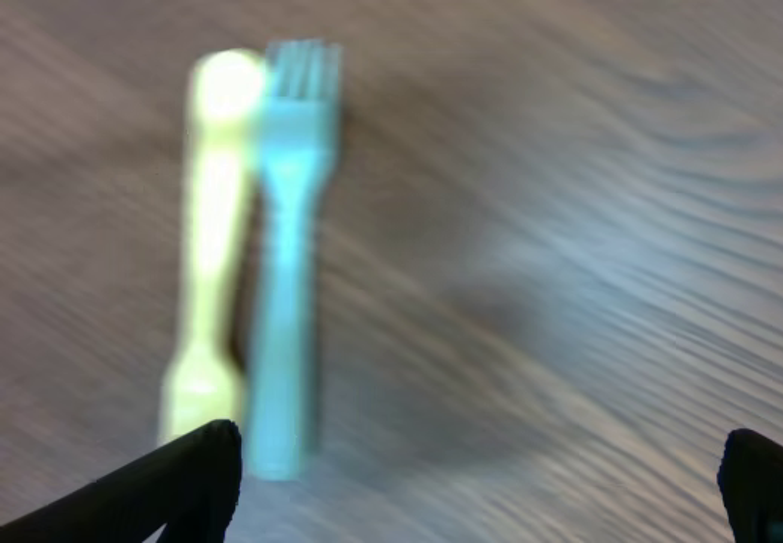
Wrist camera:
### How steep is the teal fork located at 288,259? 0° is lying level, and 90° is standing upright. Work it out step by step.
Ends: upper 306,38; lower 272,480
Axis, lower to upper (right, down, forward): (0.10, -0.99, -0.12)
Up: (-0.11, 0.08, -0.99)
Result: 2°

